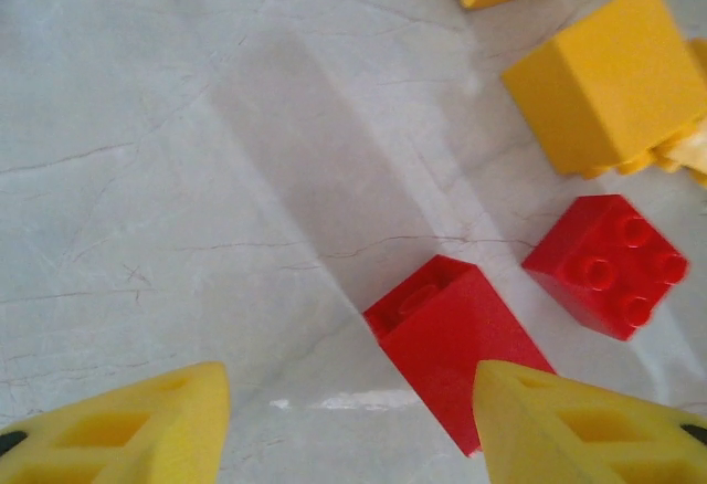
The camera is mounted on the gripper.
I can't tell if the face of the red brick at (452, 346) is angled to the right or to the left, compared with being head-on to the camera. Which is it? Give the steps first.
Normal (right, down, forward): (0.08, 0.06, -1.00)
Result: Right.
